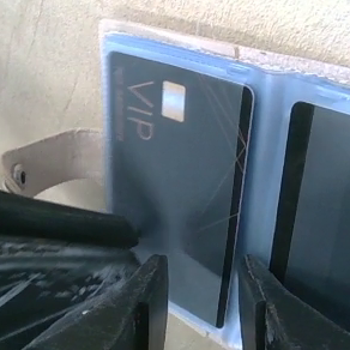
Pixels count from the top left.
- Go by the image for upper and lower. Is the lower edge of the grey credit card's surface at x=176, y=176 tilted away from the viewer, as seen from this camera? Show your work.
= Normal (right, down, forward): [-0.66, 0.29, -0.70]
Result: Yes.
